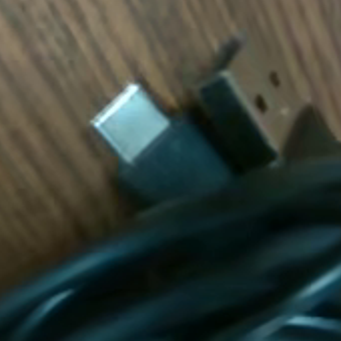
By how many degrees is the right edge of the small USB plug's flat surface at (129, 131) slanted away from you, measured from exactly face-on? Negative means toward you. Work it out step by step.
Normal (right, down, forward): [0.25, 0.28, -0.93]
Result: 11

